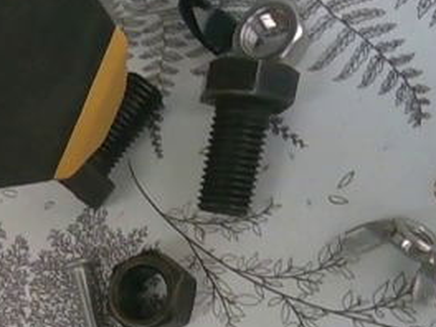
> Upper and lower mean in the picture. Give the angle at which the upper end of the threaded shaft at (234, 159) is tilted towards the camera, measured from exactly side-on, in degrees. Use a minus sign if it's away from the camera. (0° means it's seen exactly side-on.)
-6
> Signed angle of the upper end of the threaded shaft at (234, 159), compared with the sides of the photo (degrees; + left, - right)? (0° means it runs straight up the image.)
-11
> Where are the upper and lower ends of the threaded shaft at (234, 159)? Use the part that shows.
(246, 101) and (223, 214)
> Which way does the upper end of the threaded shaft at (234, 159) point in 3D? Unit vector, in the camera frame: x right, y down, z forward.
(0.16, -0.98, 0.10)
